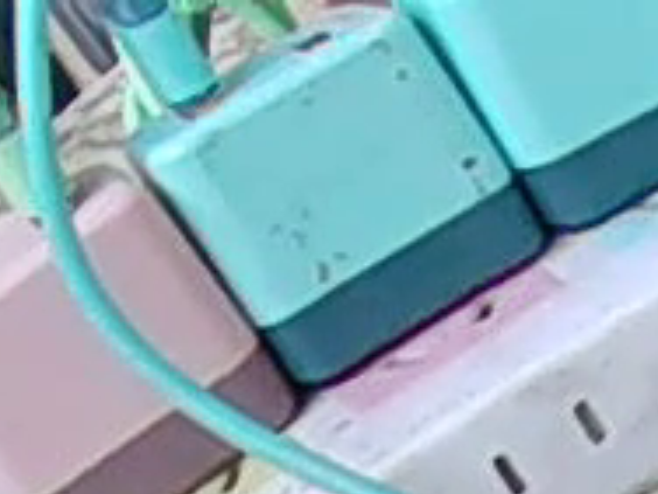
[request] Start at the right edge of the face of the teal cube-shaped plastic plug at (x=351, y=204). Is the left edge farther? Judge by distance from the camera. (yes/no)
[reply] No
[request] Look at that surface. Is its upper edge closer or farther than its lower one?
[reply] Closer
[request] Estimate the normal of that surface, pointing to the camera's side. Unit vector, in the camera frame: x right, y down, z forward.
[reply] x=0.30, y=0.15, z=-0.94
